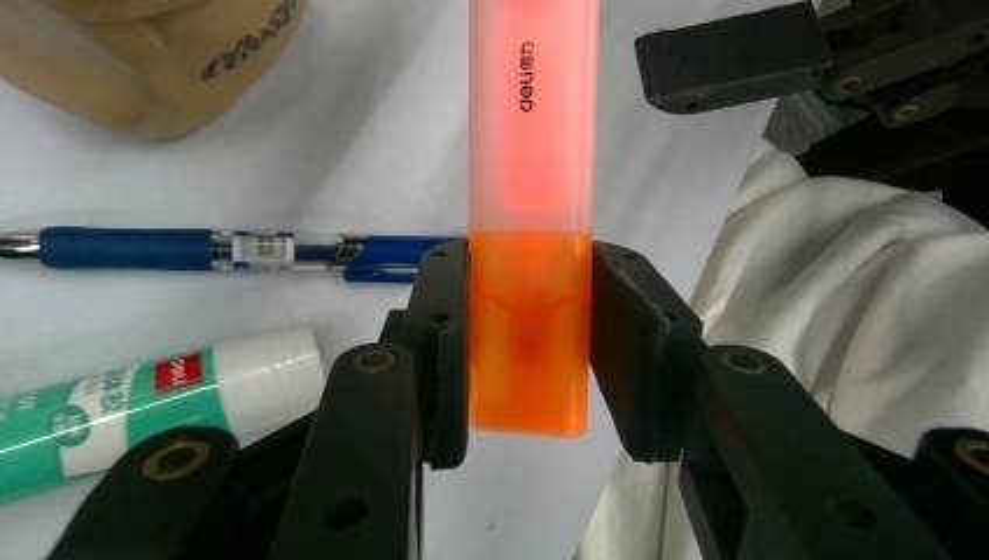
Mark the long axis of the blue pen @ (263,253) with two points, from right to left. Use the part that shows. (453,259) and (0,244)
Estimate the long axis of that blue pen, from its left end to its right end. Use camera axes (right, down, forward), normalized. [0.91, 0.02, 0.41]
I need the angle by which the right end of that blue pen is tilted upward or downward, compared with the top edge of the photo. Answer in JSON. {"direction": "down", "degrees": 2}
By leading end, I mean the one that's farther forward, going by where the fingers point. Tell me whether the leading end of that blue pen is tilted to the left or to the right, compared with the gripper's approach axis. Right
